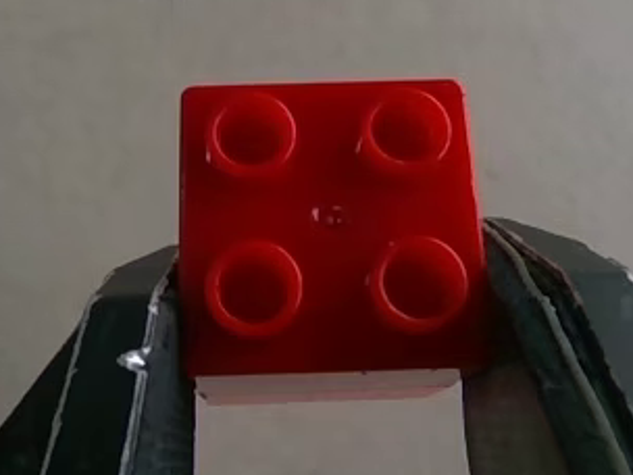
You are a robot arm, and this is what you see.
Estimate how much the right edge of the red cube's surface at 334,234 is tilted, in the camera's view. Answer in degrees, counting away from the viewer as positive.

0

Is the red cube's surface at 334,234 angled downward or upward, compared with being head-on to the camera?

Up.

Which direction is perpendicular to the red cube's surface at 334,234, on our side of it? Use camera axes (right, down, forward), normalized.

(-0.01, -0.22, -0.98)

